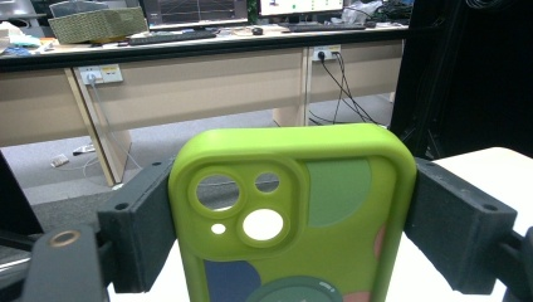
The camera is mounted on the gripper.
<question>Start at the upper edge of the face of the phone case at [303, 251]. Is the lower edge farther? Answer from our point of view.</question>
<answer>yes</answer>
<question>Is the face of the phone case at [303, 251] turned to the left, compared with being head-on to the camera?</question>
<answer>no</answer>
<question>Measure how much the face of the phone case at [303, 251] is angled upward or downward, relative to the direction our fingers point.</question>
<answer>1 degree down</answer>
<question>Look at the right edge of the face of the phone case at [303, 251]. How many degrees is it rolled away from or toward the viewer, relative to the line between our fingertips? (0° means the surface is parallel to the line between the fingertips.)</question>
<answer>4 degrees away</answer>
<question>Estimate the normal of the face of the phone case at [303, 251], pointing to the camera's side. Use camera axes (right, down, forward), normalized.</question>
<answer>(0.08, 0.31, -0.95)</answer>
